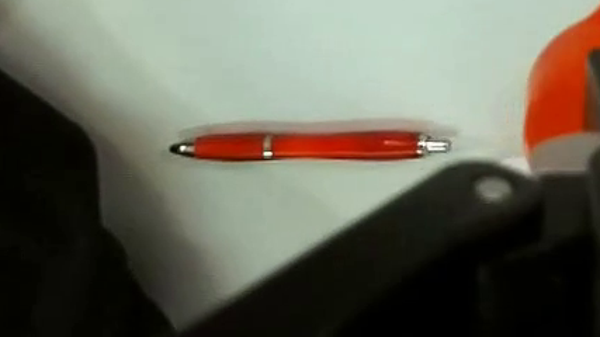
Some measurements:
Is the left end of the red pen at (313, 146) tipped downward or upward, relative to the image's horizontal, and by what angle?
Down by 1°
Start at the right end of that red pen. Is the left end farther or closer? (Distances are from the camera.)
Farther
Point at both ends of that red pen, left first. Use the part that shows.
(170, 147) and (450, 145)
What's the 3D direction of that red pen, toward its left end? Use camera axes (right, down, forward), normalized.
(-0.89, -0.01, 0.46)
